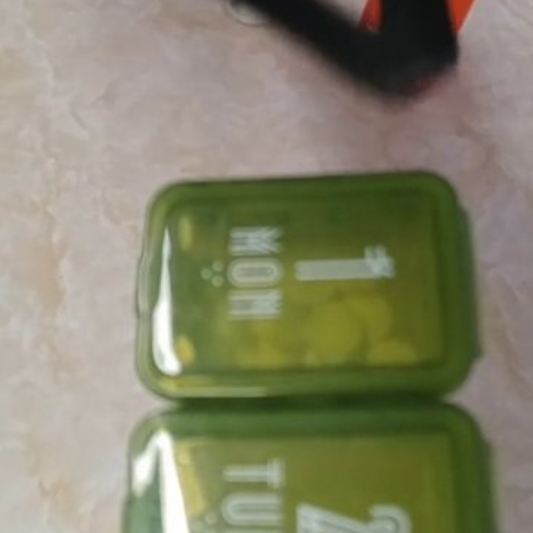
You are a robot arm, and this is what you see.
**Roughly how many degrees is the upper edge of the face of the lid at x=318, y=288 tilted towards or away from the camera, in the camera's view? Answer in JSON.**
{"direction": "away", "degrees": 16}

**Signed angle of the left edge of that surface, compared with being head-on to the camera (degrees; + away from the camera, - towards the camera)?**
6

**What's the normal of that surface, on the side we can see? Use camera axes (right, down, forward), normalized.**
x=-0.16, y=-0.31, z=-0.94

